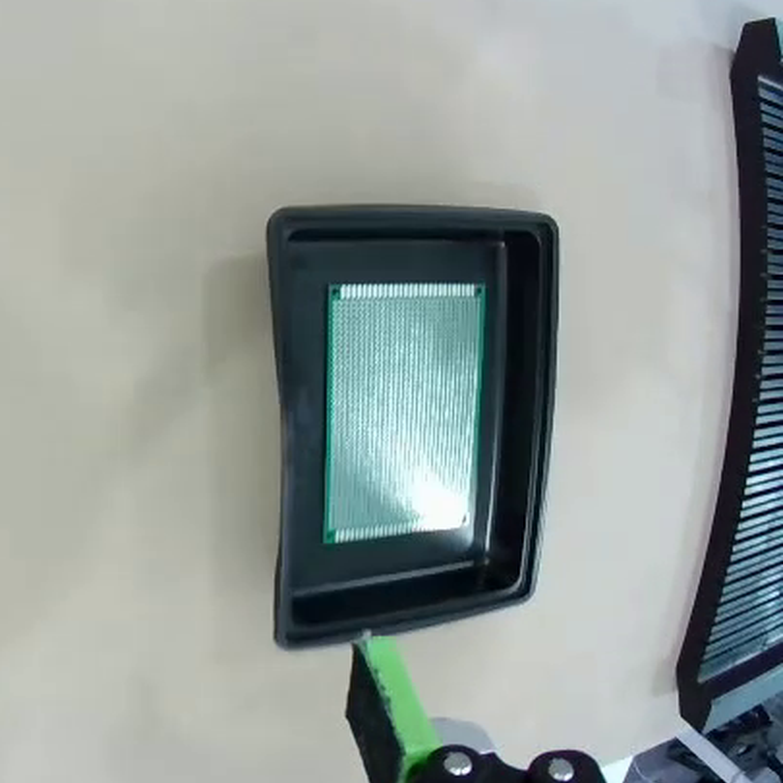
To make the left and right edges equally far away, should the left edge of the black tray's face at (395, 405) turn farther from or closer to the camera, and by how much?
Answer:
Turn it 26 degrees farther from the camera
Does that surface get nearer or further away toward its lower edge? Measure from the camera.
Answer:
Further away
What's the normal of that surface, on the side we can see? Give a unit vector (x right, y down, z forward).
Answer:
(0.42, 0.20, -0.89)
